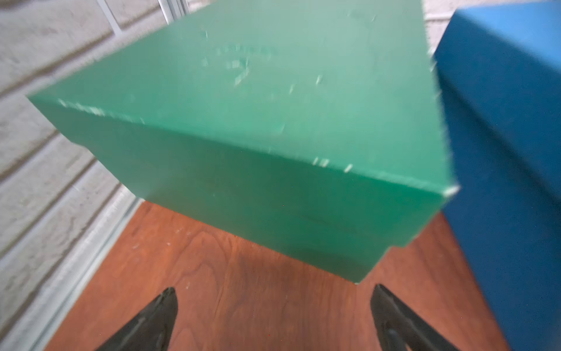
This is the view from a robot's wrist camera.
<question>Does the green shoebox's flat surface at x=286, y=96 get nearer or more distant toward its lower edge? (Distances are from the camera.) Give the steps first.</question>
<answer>Normal (right, down, forward): (-0.07, -0.63, -0.77)
Result: nearer</answer>
